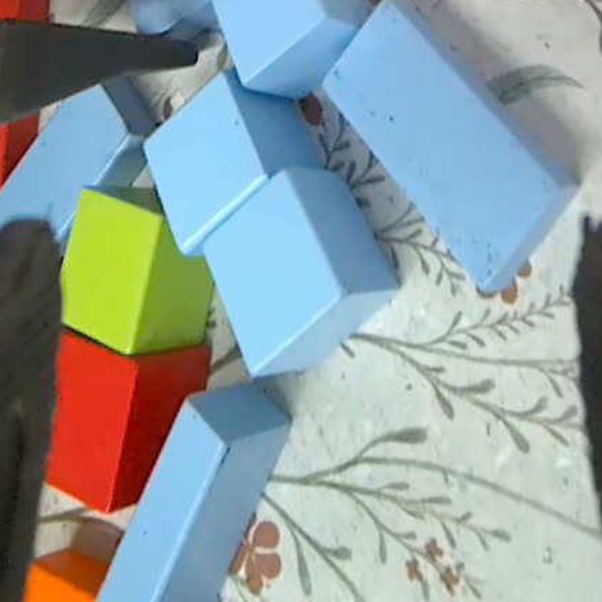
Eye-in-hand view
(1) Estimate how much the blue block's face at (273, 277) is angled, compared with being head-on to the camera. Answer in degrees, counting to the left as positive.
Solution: 33
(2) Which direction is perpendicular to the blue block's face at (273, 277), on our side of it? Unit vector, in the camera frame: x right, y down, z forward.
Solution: (-0.52, 0.03, -0.85)
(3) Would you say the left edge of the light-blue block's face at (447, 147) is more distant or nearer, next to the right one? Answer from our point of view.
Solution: more distant
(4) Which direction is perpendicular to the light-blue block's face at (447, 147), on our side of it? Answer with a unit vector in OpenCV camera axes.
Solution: (-0.52, 0.05, -0.85)
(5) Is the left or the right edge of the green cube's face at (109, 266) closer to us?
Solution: right
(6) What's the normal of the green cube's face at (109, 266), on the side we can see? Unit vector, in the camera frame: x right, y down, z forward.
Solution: (-0.51, 0.02, -0.86)
